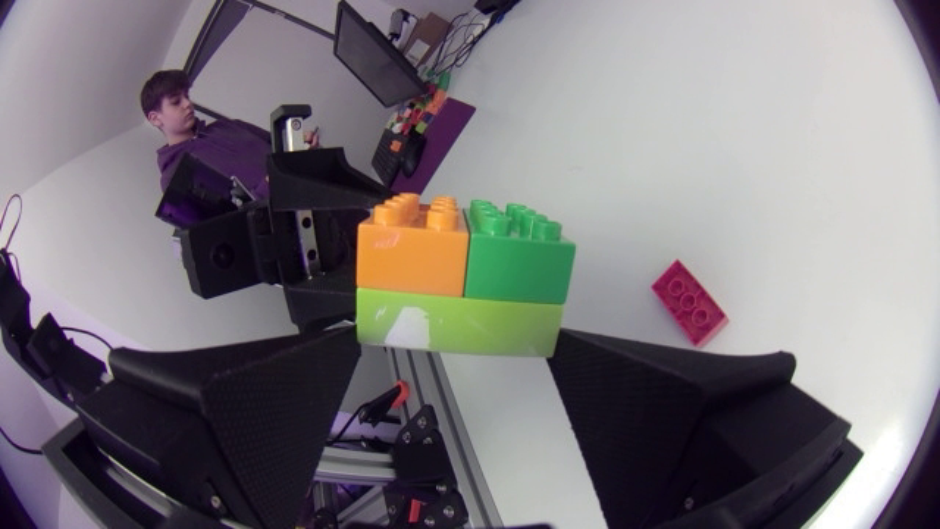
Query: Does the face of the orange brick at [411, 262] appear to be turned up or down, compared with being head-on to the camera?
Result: Down
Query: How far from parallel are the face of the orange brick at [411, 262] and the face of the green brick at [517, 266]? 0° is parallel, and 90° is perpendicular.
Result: 1°
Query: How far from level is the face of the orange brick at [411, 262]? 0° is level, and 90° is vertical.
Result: 65°
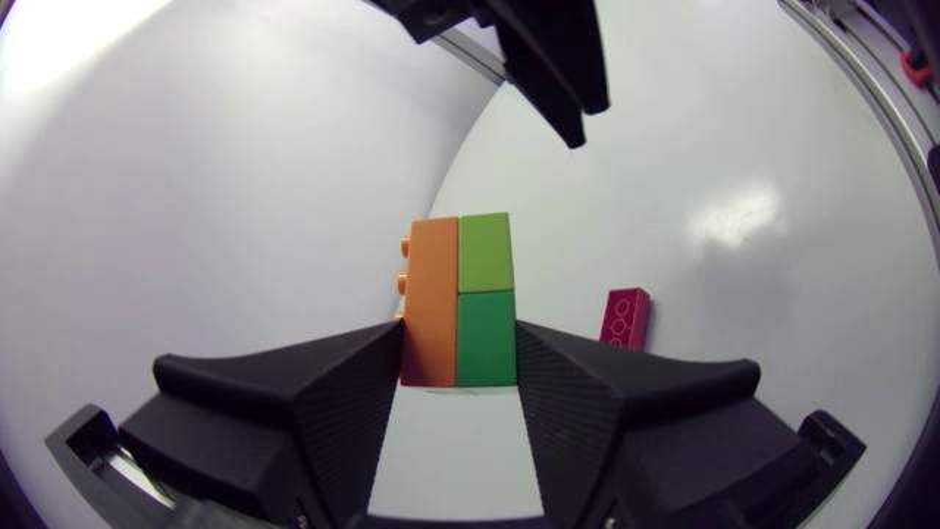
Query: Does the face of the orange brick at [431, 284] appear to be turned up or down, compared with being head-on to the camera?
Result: Up
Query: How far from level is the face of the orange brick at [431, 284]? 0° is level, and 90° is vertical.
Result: 50°
